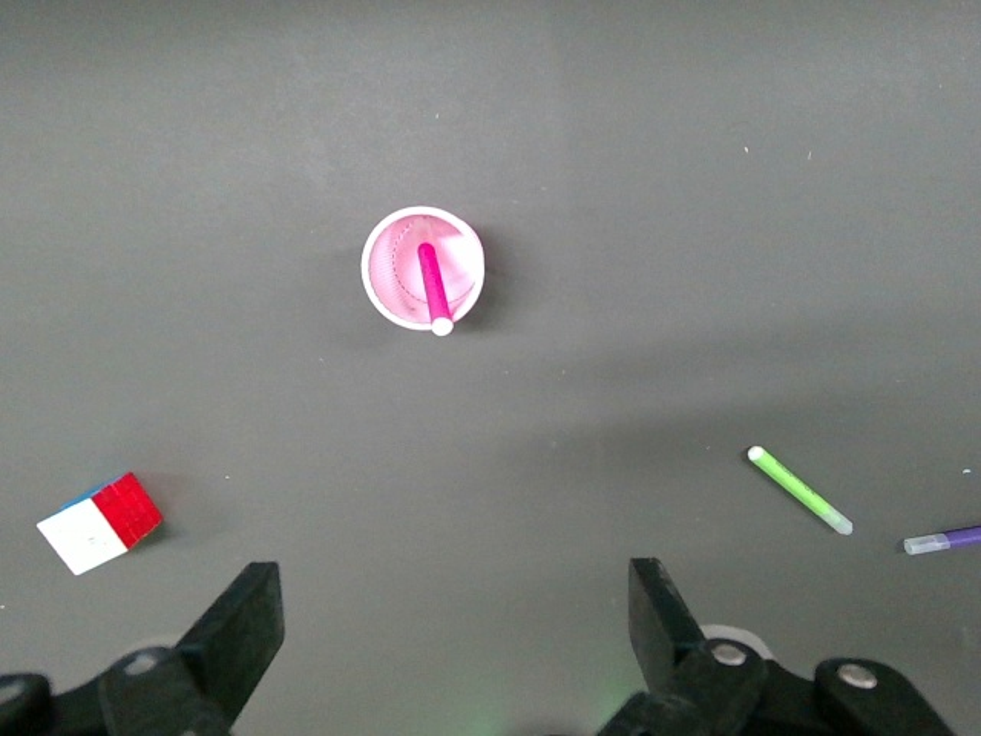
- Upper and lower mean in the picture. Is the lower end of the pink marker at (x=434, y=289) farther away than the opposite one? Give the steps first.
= Ends: lower (x=444, y=335); upper (x=424, y=242)
Axis, upper to lower (right, down, forward): (0.20, 0.73, -0.65)
Result: no
